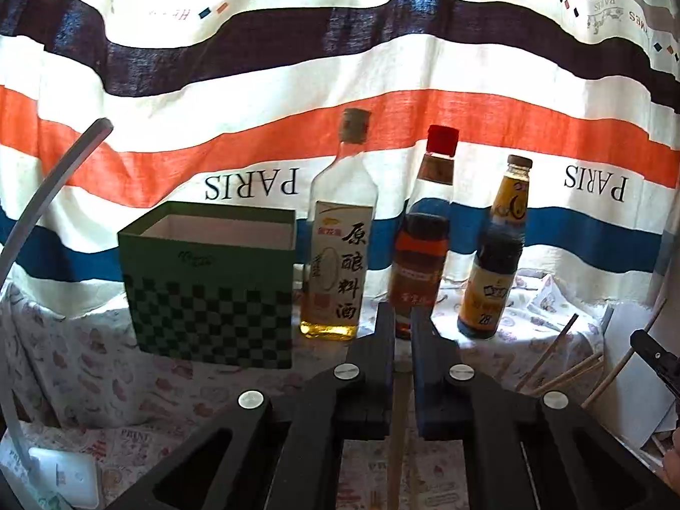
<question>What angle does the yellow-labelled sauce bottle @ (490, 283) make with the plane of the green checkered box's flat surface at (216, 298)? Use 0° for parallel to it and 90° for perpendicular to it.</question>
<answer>2°</answer>
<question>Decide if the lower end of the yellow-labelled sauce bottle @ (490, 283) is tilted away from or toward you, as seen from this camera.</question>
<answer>away</answer>
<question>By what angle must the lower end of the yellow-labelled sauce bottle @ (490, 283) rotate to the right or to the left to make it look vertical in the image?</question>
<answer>turn it right by 16°</answer>
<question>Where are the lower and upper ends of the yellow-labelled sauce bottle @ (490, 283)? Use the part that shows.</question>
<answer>(473, 338) and (505, 228)</answer>
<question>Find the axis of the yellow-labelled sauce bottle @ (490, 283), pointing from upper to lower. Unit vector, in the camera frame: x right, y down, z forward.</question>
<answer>(-0.12, 0.94, 0.33)</answer>
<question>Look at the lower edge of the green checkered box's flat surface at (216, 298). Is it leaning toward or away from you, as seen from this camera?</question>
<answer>away</answer>
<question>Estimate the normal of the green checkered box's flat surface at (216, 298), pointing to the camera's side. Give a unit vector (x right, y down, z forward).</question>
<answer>(0.13, 0.38, -0.92)</answer>
